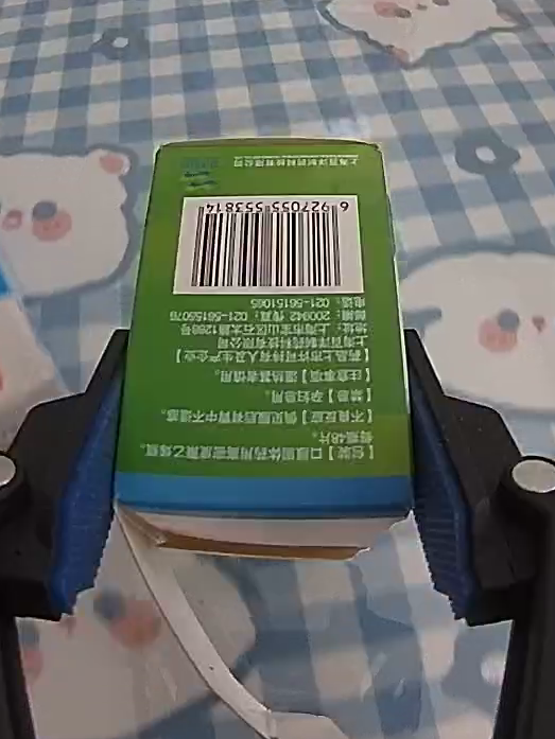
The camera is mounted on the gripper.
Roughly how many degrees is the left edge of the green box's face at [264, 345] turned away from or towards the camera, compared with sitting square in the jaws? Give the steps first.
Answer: Normal (right, down, forward): x=-0.05, y=-0.35, z=-0.93
Line between the fingertips: x=1.00, y=0.00, z=0.01
Result: Away from the camera by 4 deg
